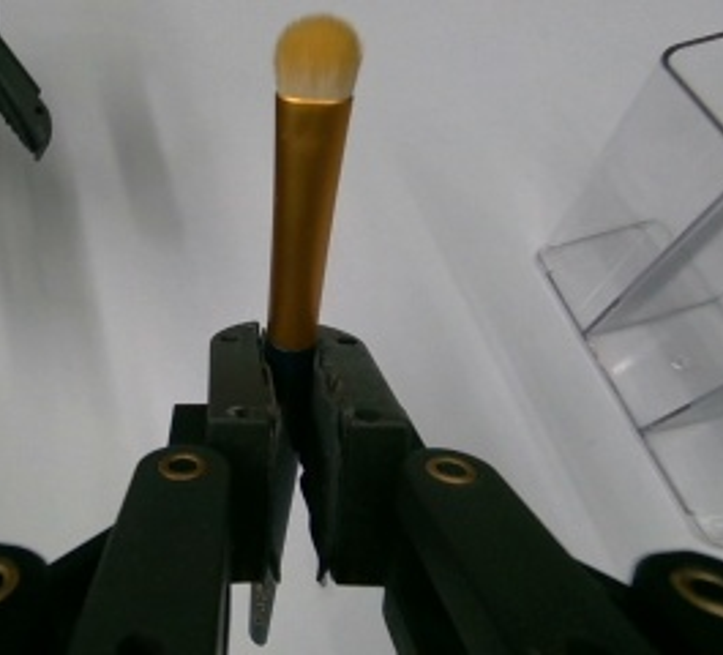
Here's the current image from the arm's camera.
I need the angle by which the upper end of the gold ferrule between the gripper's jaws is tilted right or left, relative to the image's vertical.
5° right.
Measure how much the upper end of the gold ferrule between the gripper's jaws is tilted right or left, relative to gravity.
5° right.
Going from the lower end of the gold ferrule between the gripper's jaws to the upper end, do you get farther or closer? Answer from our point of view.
Closer.
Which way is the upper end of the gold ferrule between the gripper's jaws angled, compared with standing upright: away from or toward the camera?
Away.
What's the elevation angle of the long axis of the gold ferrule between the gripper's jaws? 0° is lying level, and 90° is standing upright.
65°.
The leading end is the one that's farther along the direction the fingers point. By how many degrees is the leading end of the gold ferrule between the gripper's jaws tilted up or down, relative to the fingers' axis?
68° down.
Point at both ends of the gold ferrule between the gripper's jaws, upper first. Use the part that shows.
x=316, y=97 and x=292, y=351
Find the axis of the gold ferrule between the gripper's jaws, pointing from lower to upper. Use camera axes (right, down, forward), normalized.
(0.14, -0.76, -0.63)
